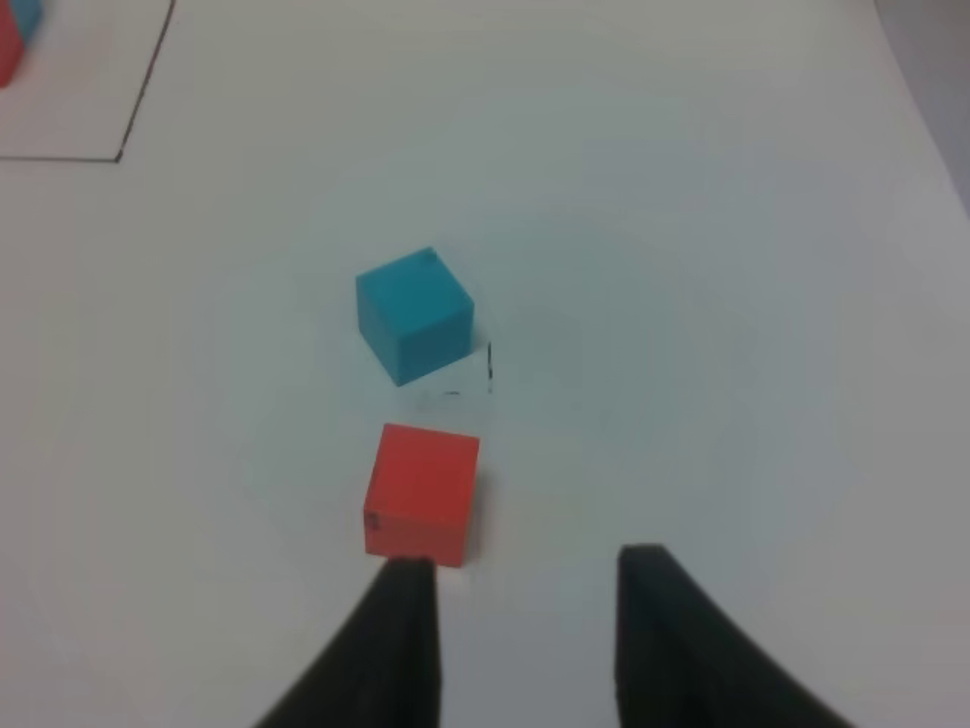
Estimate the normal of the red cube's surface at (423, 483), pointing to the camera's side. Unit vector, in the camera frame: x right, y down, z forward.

(0.07, -0.58, -0.81)

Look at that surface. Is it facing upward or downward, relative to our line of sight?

Upward.

